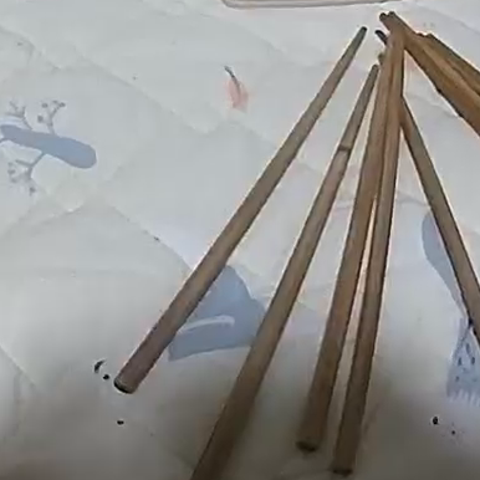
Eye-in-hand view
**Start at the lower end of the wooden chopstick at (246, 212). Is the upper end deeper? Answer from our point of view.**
Yes

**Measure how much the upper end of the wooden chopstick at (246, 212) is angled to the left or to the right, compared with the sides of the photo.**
34 deg right

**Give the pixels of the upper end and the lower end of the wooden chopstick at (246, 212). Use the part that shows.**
(365, 29) and (121, 390)

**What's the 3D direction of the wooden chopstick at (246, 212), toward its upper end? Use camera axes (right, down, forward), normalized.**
x=0.44, y=-0.67, z=0.60

